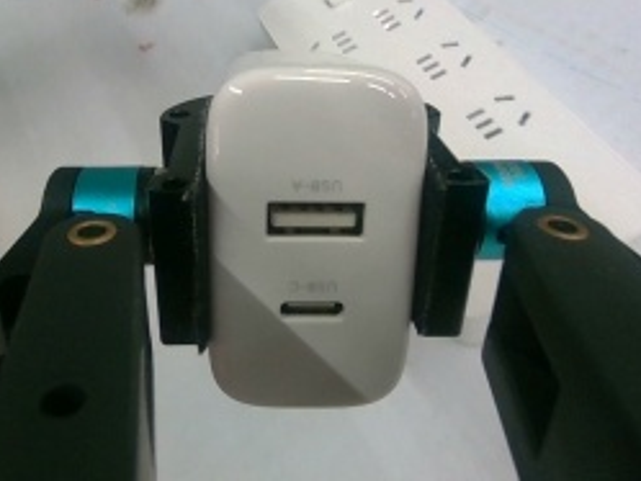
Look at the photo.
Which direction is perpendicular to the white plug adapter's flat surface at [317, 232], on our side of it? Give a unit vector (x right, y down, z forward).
[0.08, 0.36, -0.93]
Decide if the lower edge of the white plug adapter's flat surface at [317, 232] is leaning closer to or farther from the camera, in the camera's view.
farther from the camera
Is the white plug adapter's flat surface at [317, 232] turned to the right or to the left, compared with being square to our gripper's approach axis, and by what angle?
to the left by 3 deg
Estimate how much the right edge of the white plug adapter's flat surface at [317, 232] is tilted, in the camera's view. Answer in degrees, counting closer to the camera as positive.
-5
